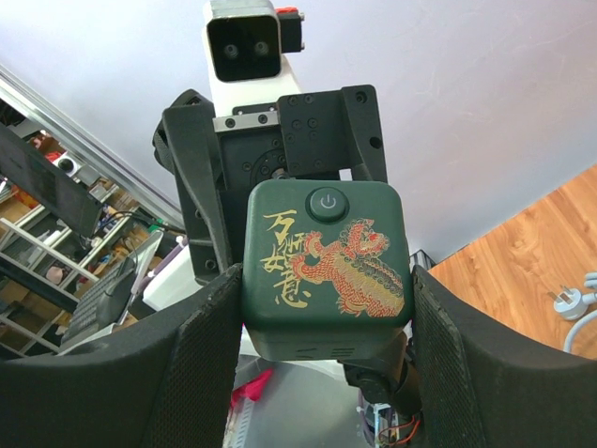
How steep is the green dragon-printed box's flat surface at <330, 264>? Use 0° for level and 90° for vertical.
55°
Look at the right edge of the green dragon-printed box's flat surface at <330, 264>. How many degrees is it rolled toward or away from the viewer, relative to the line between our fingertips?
4° away
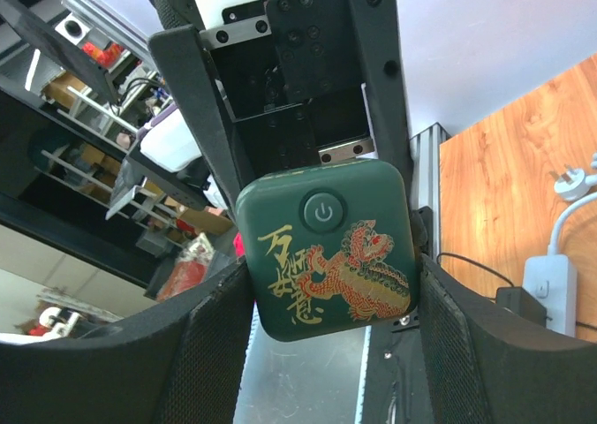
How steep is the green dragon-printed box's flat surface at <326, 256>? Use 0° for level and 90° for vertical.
70°
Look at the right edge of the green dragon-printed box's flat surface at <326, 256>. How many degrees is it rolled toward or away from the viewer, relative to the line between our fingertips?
4° away
